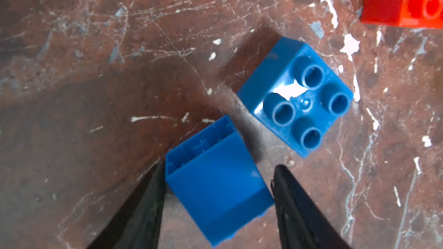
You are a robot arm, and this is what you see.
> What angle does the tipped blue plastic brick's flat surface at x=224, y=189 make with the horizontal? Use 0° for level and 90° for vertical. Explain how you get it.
Normal (right, down, forward): (0.20, 0.44, -0.87)
Up: (0.22, 0.46, -0.86)
Result: 2°
